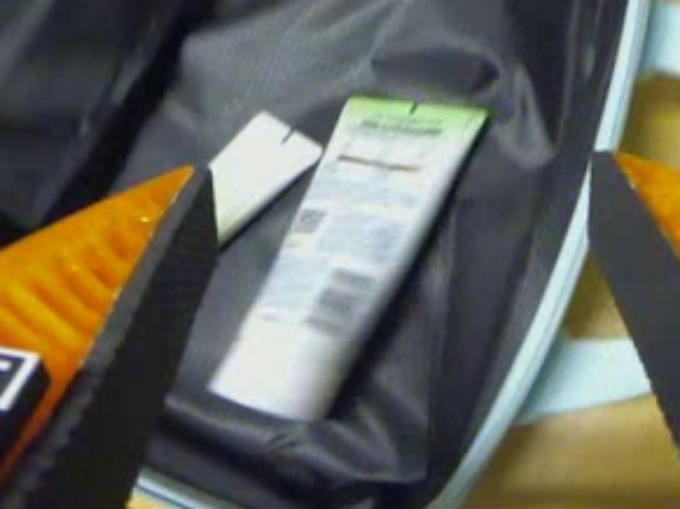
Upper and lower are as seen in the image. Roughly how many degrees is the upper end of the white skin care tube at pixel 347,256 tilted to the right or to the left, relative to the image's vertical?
26 deg right

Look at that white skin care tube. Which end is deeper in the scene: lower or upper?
Upper

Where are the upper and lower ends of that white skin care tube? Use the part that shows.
422,90 and 265,416

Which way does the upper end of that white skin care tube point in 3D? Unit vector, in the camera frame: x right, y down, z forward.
[0.37, -0.91, 0.18]

